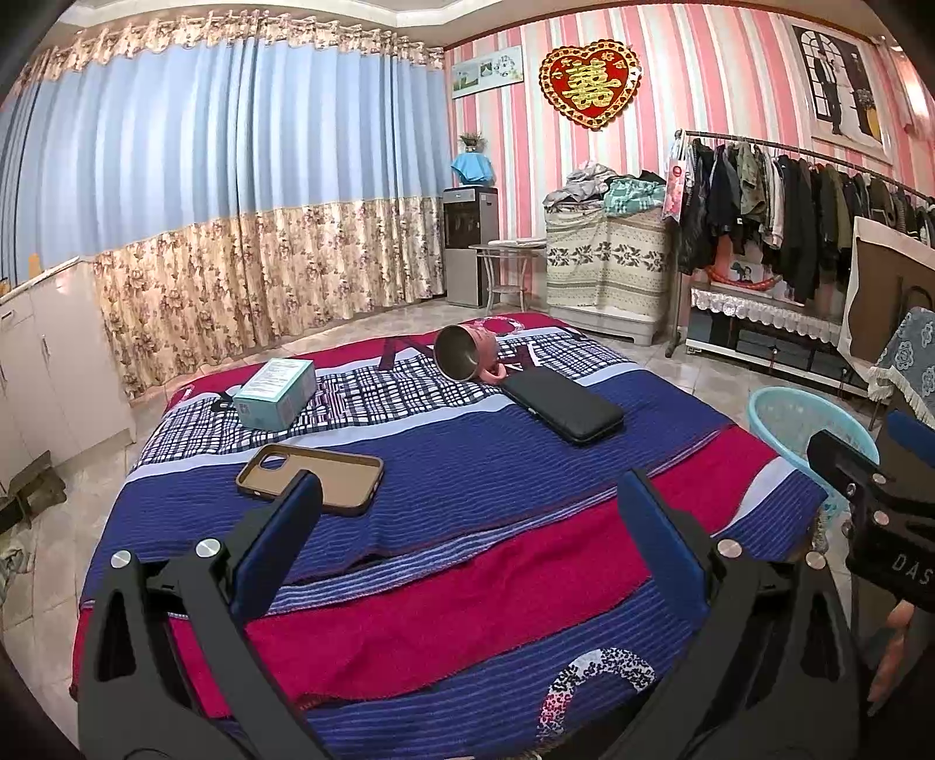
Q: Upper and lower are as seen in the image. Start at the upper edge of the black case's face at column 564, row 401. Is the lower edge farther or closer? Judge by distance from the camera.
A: Closer.
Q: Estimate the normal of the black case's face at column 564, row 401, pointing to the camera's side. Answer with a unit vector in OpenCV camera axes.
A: [-0.08, -0.86, -0.50]
